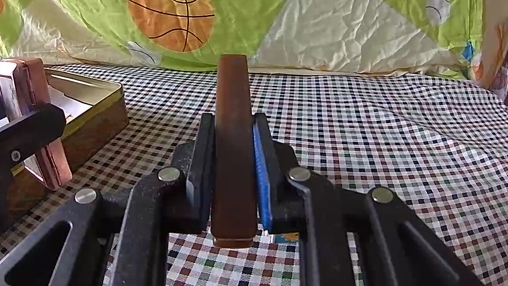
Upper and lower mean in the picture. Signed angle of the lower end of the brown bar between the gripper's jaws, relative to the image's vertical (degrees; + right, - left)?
0

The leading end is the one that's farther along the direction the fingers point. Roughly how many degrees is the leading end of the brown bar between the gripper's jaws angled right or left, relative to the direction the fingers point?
1 degree right.

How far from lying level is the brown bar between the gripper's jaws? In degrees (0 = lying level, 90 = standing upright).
21 degrees.

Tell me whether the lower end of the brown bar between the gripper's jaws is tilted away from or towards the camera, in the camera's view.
Towards the camera.

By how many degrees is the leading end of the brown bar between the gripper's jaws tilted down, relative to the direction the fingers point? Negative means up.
-23

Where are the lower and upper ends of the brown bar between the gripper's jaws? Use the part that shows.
(x=234, y=248) and (x=234, y=54)

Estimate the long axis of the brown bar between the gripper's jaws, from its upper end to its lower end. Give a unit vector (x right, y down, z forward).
x=0.05, y=0.84, z=-0.54

